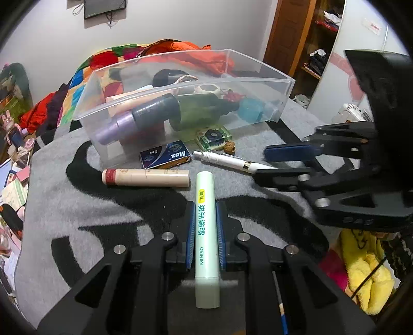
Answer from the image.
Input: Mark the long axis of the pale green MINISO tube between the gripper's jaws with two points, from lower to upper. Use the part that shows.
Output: (209, 308) and (204, 171)
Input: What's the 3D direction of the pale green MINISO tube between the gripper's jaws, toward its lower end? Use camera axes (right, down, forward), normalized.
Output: (0.03, 0.69, -0.72)
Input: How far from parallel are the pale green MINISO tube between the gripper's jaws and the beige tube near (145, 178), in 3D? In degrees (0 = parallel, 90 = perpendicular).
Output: 87°.
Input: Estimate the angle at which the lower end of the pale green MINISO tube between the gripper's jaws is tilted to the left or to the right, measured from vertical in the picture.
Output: To the right by 2°.
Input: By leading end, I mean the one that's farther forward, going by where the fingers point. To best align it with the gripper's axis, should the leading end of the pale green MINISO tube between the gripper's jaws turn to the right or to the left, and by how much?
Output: Turn it to the right by 2°.
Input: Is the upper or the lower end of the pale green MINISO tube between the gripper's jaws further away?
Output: The upper end.
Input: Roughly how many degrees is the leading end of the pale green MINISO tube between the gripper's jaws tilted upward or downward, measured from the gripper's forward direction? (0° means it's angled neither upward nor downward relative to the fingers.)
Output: Upward by 28°.
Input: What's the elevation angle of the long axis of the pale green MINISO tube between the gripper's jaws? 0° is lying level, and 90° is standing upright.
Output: 7°.
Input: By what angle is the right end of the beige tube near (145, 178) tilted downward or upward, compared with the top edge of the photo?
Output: Downward by 2°.
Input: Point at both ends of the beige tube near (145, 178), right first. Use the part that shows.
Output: (190, 179) and (101, 176)
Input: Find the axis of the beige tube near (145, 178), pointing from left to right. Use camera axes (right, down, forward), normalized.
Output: (0.99, 0.03, 0.14)
